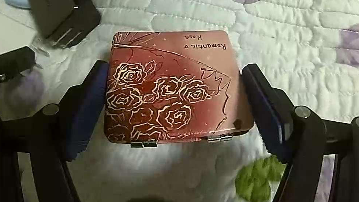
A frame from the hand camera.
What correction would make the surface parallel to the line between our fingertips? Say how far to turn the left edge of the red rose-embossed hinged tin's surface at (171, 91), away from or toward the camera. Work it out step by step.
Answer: Normal (right, down, forward): [0.04, -0.37, -0.93]
Line between the fingertips: [1.00, 0.00, 0.01]
Result: turn it away from the camera by 2°
